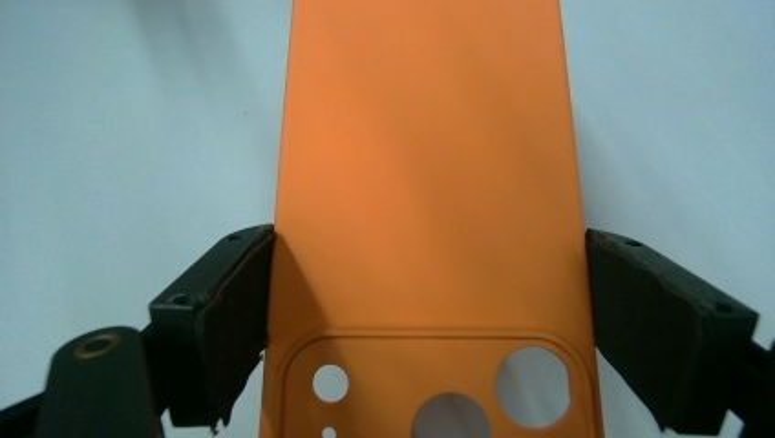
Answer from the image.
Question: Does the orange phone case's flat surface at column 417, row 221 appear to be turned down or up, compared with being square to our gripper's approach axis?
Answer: up

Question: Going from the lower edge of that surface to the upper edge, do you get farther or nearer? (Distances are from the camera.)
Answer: farther

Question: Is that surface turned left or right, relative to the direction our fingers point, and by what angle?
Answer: 0°

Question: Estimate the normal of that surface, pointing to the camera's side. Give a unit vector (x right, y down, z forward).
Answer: x=0.00, y=-0.26, z=-0.97

